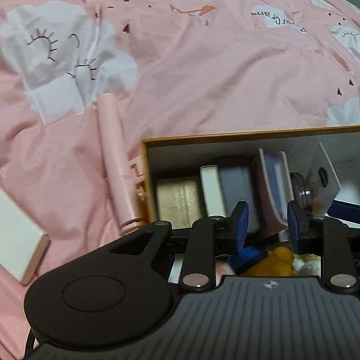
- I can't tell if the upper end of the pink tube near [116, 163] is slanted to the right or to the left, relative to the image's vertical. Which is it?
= to the left
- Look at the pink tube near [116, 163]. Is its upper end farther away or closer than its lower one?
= farther away
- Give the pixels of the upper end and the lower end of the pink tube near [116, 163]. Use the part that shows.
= [105, 93] and [134, 231]
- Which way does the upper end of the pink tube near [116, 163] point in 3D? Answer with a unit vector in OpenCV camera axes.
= [-0.32, -0.85, 0.40]
